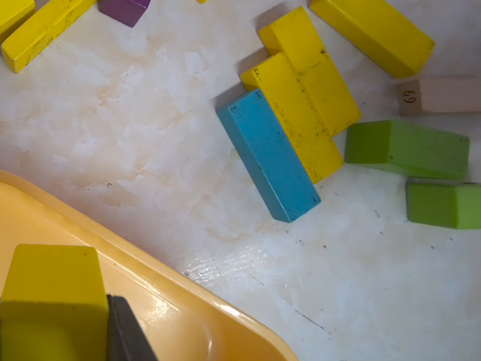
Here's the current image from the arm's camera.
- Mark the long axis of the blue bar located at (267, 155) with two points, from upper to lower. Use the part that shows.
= (236, 99) and (302, 218)
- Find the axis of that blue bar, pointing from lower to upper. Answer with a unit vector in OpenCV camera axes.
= [-0.42, -0.85, -0.32]
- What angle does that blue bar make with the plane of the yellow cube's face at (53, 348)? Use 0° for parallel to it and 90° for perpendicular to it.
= 4 degrees
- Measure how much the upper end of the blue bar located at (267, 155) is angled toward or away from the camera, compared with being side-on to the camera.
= toward by 17 degrees
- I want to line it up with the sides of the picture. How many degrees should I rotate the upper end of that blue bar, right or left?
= turn it right by 29 degrees
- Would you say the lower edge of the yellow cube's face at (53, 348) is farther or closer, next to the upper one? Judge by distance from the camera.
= farther
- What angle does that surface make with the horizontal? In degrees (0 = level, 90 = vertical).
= 10 degrees
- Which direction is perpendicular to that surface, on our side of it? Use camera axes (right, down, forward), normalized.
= [0.48, 0.16, -0.86]
